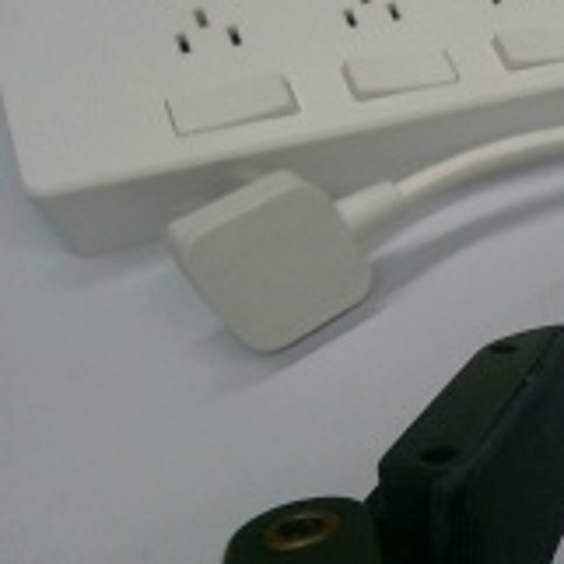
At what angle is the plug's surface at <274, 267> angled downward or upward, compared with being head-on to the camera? 16° down.
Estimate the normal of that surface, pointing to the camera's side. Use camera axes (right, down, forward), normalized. (0.24, 0.29, -0.93)
